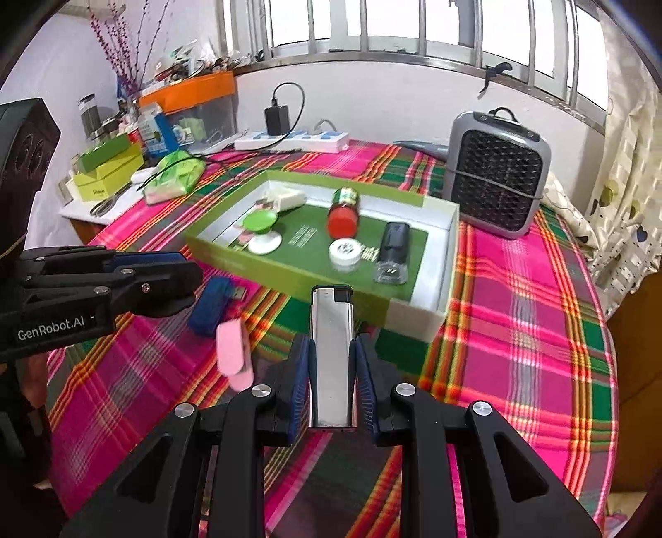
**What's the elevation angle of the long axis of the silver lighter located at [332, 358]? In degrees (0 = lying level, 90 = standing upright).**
7°

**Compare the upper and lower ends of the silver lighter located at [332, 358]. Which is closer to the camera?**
the lower end

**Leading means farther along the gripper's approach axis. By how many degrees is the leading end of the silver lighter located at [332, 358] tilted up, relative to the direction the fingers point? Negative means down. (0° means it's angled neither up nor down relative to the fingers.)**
39

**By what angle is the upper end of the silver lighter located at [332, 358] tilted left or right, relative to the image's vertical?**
0°

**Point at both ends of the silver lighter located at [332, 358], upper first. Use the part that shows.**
[332, 285] and [332, 431]

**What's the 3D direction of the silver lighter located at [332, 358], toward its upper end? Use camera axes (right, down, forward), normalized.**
[0.00, -0.78, 0.62]

